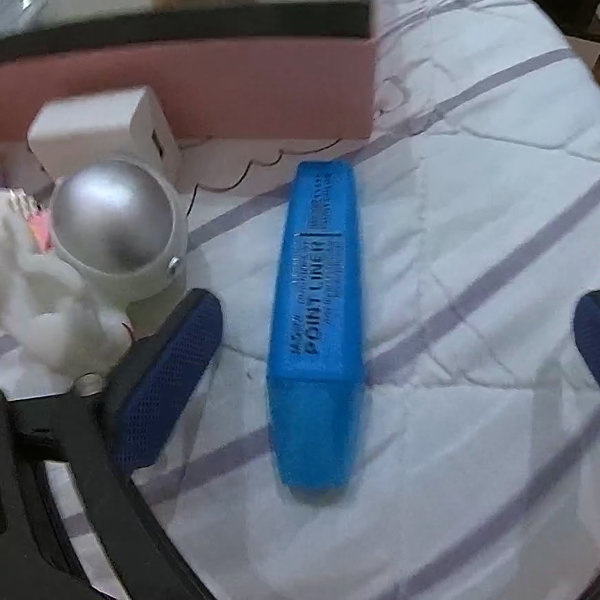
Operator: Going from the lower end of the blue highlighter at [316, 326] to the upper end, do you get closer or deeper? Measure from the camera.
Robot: Deeper.
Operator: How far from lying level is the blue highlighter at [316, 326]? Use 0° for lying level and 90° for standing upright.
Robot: 4 degrees.
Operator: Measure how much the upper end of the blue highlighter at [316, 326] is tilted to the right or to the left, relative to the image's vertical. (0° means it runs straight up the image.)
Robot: 2 degrees to the right.
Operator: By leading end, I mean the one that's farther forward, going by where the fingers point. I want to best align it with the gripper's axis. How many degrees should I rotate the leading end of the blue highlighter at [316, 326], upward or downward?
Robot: Turn it 36 degrees downward.
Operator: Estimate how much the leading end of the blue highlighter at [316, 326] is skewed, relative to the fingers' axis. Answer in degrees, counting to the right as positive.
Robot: -3
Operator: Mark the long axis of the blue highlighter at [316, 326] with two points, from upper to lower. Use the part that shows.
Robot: [326, 159] and [314, 491]
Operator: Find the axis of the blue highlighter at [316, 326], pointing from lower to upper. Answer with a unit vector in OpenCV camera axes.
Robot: (0.07, -0.92, 0.38)
